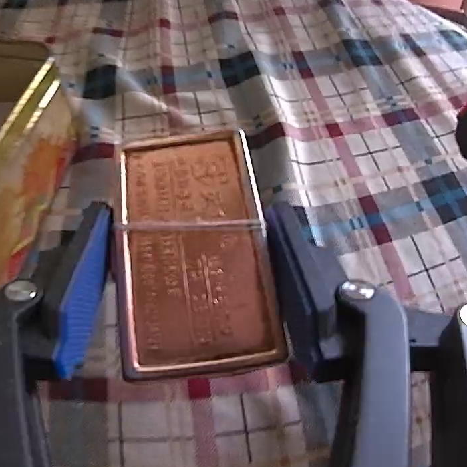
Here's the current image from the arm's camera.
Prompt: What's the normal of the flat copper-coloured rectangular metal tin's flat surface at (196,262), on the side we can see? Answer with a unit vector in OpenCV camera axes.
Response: x=0.02, y=-0.40, z=-0.92

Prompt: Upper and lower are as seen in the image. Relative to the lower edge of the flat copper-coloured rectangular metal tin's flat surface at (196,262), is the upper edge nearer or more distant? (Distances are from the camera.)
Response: more distant

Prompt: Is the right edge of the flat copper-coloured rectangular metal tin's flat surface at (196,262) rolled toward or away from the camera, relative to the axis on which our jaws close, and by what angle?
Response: toward by 5°

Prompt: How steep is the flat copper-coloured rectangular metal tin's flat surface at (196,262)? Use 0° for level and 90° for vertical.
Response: 5°

